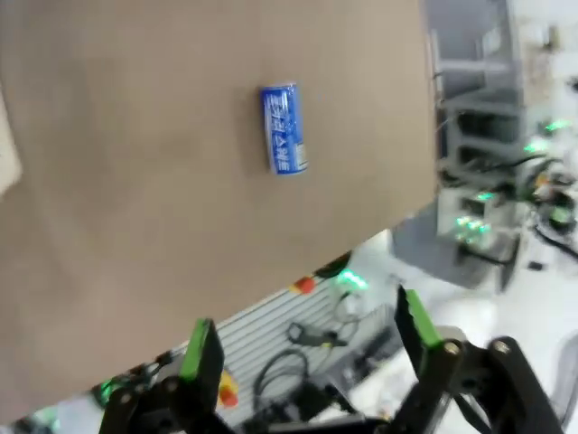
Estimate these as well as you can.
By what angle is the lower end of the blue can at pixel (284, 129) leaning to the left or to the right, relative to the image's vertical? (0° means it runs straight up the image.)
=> Right by 7 deg.
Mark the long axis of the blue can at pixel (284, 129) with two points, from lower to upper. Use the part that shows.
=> (289, 174) and (278, 84)
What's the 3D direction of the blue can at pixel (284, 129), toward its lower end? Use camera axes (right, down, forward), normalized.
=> x=0.11, y=0.92, z=0.39
